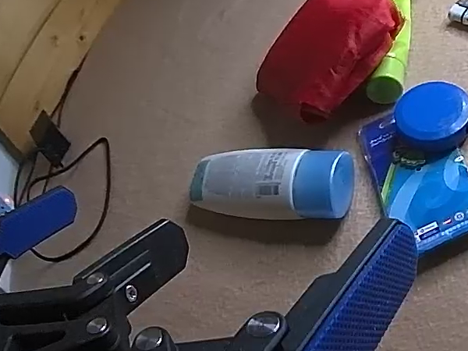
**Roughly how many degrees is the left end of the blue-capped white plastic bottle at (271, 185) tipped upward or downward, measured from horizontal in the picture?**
0°

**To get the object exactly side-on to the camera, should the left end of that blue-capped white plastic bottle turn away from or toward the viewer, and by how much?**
turn it toward the viewer by 41°

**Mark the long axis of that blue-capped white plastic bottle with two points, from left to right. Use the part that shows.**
(188, 184) and (354, 183)

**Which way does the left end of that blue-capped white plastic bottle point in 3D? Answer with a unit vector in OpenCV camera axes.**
x=-0.71, y=0.03, z=0.70

